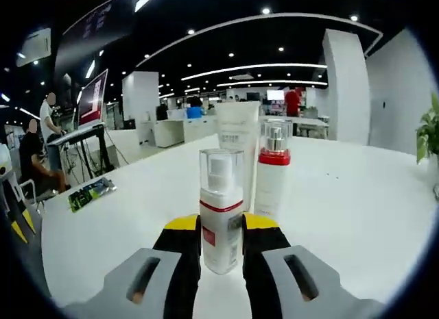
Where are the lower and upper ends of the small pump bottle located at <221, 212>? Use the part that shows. <221, 274> and <222, 149>
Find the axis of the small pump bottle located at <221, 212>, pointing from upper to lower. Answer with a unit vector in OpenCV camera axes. (0.00, 0.99, 0.13)
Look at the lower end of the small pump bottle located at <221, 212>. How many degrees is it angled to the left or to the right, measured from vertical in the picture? 0 deg
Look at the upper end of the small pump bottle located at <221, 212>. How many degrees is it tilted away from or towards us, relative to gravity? 13 deg away from us
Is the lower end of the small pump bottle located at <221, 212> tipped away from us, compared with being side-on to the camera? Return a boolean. true
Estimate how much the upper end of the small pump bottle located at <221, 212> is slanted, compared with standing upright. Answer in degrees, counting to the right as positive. 3
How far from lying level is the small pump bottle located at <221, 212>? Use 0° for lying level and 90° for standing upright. 77 deg
